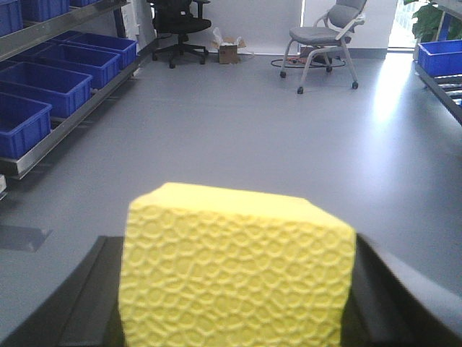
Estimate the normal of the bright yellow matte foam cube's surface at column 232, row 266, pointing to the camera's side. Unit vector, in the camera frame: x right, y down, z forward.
x=0.08, y=0.32, z=-0.94

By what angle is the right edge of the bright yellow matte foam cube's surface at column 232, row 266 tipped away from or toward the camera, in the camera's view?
away from the camera by 6 degrees

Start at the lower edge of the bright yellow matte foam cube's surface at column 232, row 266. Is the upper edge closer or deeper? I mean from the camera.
closer

